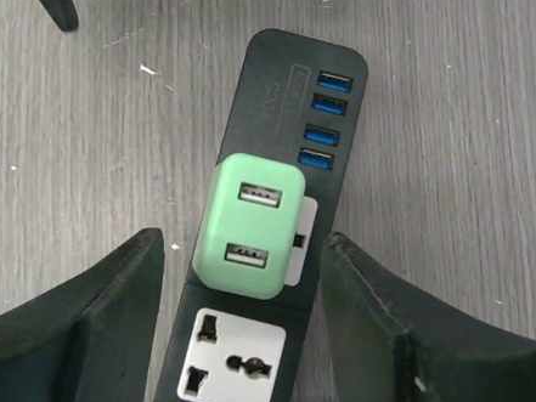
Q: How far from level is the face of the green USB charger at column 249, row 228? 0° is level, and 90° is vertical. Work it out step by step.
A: Normal (right, down, forward): x=0.12, y=-0.03, z=-0.99
Up: x=0.07, y=-0.06, z=-1.00
Result: 4 deg
